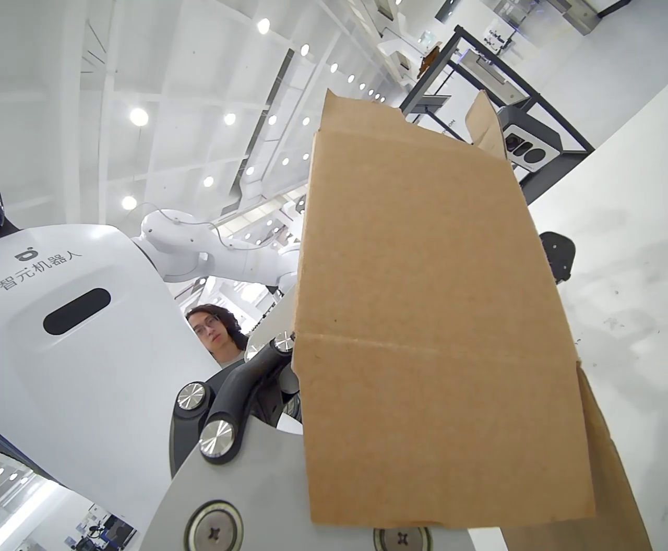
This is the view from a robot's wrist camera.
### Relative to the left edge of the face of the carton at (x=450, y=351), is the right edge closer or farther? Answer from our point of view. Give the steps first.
Normal (right, down, forward): x=0.10, y=-0.36, z=-0.93
Result: Farther.

